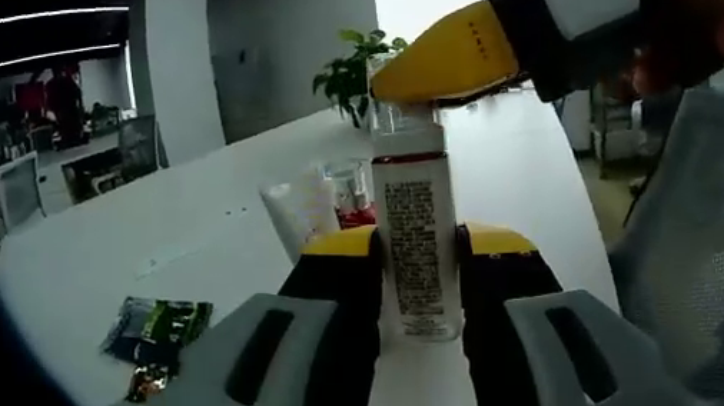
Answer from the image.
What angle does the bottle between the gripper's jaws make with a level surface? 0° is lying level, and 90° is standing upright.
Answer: 75 degrees
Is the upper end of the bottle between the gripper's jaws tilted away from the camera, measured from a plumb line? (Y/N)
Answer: Y
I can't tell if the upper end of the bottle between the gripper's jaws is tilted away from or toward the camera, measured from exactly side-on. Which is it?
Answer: toward
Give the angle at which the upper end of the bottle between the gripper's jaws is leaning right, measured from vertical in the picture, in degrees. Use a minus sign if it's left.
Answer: -6
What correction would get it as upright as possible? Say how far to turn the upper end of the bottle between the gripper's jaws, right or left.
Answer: turn it left by 4 degrees
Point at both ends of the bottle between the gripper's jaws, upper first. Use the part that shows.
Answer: (402, 101) and (429, 342)
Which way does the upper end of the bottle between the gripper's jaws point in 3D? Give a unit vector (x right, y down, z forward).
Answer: x=-0.10, y=-0.97, z=-0.21
